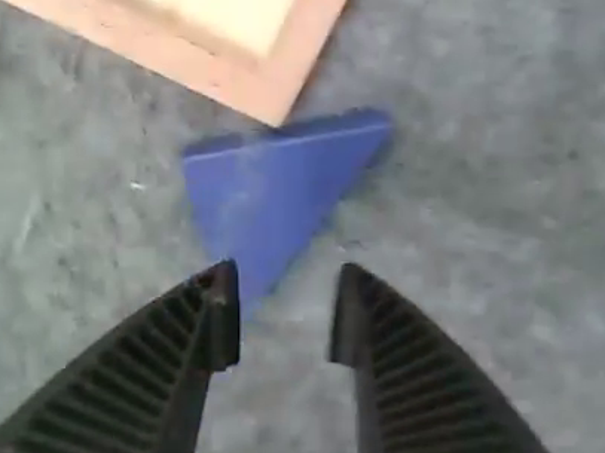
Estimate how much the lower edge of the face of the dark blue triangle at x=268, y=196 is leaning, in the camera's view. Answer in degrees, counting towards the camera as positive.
-24
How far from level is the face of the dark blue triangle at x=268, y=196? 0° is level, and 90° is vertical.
0°
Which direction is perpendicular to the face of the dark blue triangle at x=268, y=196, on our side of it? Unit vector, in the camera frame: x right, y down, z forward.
(0.04, 0.45, -0.89)
